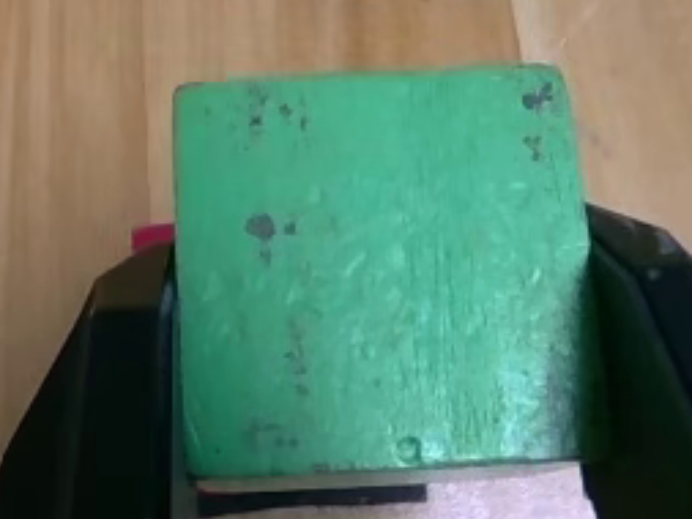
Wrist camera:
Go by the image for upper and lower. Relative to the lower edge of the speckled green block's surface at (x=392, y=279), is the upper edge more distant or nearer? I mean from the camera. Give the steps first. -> Normal (right, down, forward): (0.05, -0.27, -0.96)
Result: more distant
